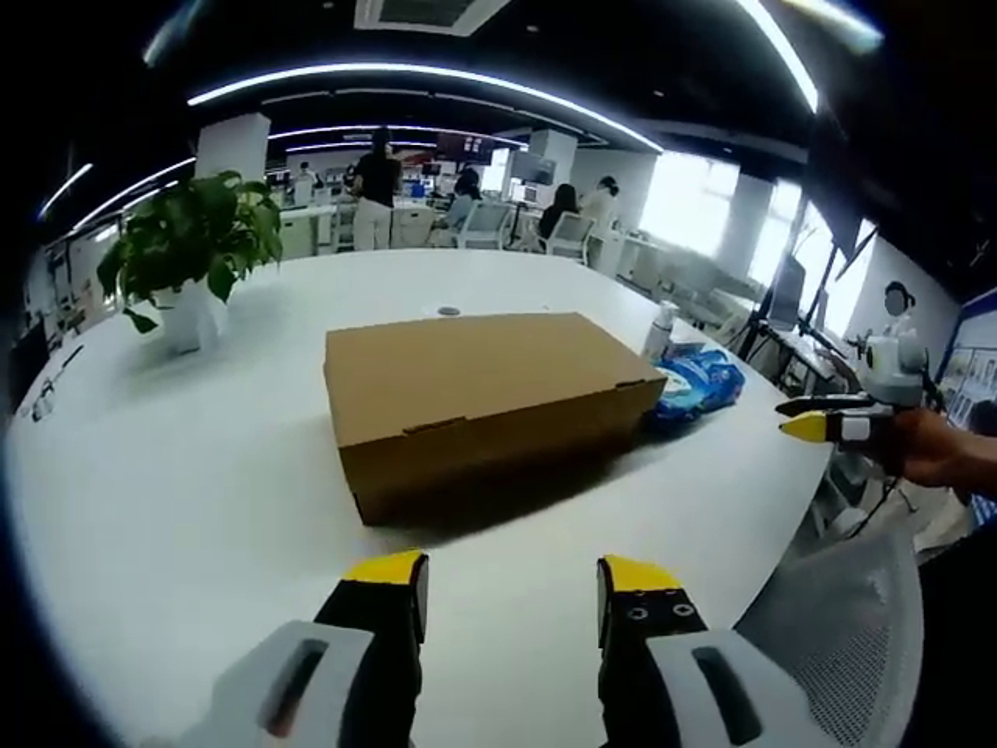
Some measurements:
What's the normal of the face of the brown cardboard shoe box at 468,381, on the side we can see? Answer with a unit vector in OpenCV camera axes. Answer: (0.14, -0.84, -0.52)
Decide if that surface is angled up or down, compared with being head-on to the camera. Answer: Up
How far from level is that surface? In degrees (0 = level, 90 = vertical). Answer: 0 degrees
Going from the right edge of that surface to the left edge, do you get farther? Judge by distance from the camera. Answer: No
